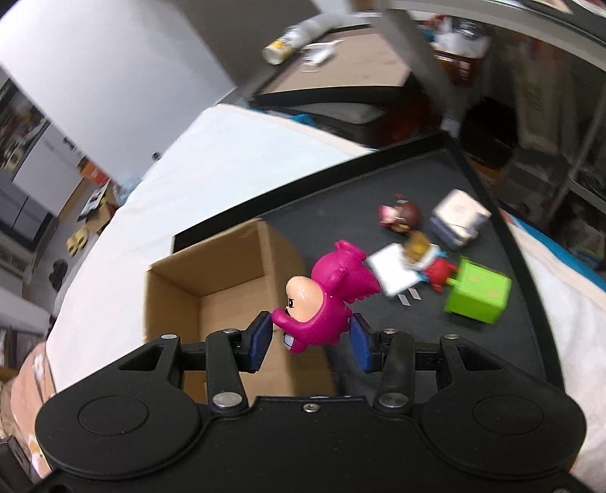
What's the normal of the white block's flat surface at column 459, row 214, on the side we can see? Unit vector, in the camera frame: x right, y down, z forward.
[-0.36, -0.38, -0.85]
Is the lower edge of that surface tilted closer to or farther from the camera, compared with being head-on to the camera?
closer
